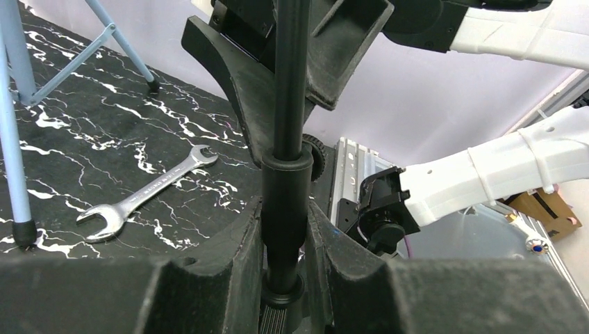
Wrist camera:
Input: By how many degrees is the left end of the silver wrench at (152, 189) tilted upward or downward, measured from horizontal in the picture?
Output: 35° downward
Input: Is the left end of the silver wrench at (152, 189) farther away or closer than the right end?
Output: closer
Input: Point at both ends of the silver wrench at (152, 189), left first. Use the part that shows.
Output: (82, 238) and (211, 148)
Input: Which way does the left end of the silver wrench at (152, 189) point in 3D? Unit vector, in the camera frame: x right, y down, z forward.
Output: [-0.43, 0.48, -0.76]
